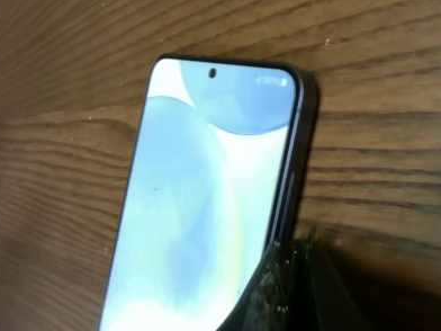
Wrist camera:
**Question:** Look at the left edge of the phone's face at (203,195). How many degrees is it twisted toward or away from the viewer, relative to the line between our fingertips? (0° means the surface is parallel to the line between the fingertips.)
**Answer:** 34 deg away from the viewer.

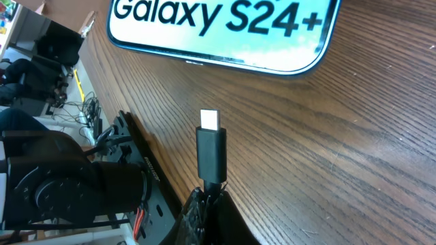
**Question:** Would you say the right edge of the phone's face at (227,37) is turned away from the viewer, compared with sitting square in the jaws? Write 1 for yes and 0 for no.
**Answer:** 0

